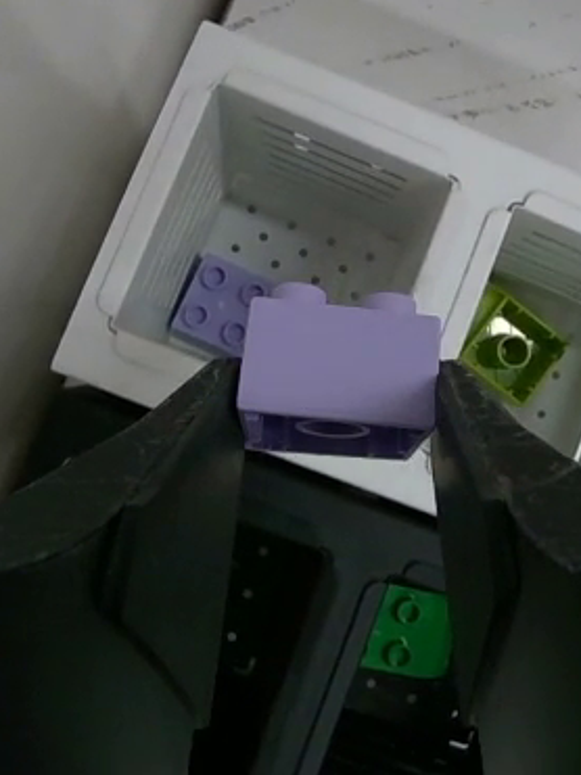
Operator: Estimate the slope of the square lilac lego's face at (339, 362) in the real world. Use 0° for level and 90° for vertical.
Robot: 17°
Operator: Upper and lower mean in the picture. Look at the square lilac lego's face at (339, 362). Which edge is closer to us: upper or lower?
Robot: lower
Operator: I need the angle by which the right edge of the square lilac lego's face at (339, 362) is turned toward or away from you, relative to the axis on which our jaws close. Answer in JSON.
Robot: {"direction": "away", "degrees": 2}
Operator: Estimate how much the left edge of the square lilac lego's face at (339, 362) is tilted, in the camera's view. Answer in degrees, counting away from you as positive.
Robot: 0
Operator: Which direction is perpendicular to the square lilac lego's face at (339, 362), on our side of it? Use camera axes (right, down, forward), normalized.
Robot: x=-0.06, y=-0.28, z=-0.96
